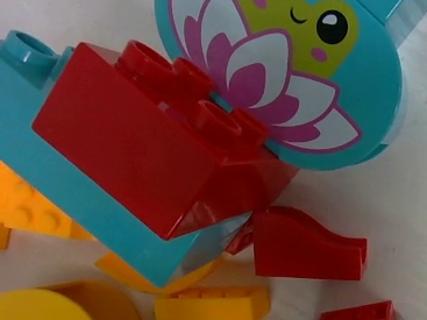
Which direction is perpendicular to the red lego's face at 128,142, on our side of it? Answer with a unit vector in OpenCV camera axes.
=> (-0.41, 0.01, -0.91)
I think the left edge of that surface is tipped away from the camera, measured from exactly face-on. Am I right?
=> yep
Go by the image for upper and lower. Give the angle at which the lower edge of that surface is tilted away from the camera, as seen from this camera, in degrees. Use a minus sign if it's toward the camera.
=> 0
